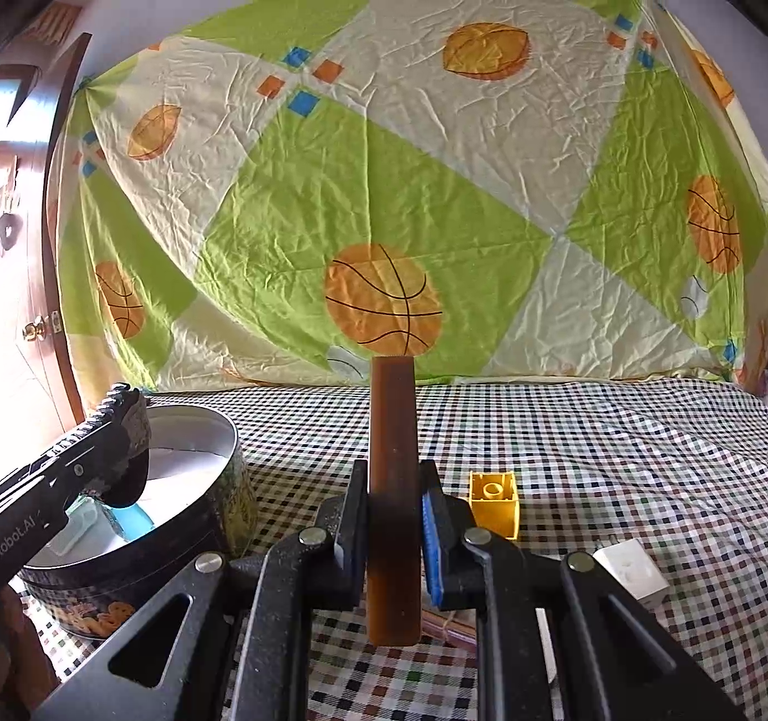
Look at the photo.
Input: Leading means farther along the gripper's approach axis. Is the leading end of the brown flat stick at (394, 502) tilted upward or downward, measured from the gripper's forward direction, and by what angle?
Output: Up by 46°.
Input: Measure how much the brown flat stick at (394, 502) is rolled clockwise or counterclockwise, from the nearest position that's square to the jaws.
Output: CW by 1°.
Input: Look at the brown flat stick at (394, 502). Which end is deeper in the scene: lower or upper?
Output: Upper.
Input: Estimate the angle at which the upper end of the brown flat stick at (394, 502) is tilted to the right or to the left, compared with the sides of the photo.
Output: 0°.
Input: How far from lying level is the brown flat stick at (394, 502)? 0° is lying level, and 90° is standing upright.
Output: 40°.
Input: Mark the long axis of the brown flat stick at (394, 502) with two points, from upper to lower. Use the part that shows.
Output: (394, 356) and (392, 646)
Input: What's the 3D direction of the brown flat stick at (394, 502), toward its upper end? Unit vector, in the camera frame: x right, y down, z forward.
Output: x=0.02, y=-0.84, z=0.54
